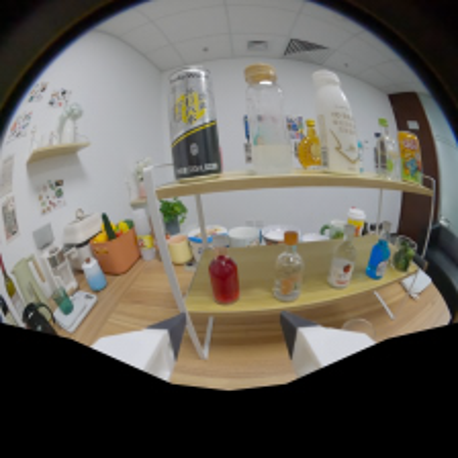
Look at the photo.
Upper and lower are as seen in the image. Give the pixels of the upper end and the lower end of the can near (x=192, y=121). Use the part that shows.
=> (x=187, y=67) and (x=201, y=178)
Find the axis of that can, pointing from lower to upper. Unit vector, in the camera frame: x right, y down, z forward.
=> (-0.13, -0.93, -0.35)
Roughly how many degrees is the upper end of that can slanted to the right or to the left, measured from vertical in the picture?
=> 7 degrees left
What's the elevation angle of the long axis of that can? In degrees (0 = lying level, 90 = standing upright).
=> 88 degrees
